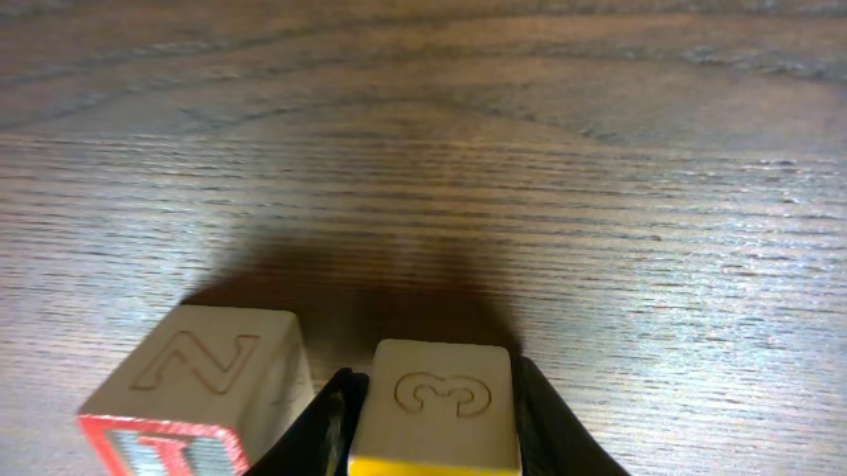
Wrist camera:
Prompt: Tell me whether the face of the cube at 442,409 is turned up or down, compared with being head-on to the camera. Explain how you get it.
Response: Normal (right, down, forward): [-0.02, -0.82, -0.57]
Result: Up.

